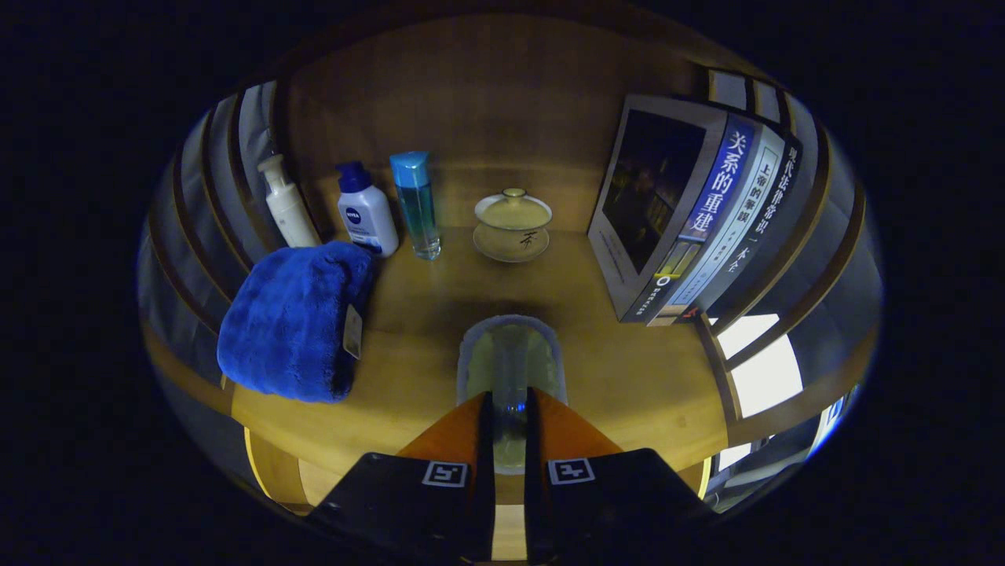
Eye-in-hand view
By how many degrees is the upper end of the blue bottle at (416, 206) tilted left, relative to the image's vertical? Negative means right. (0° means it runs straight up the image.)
13
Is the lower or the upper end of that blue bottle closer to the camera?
The upper end.
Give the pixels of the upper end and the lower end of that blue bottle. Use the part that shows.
(406, 152) and (430, 260)
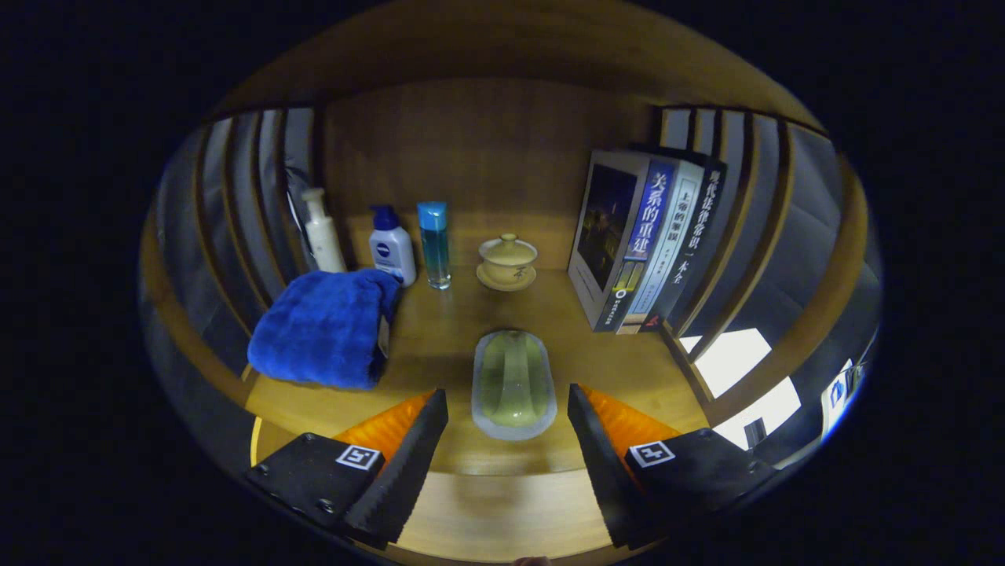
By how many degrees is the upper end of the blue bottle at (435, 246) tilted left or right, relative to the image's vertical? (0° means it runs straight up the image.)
6 deg left.
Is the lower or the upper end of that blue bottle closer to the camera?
The upper end.
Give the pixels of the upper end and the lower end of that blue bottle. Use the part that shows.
(431, 202) and (440, 290)
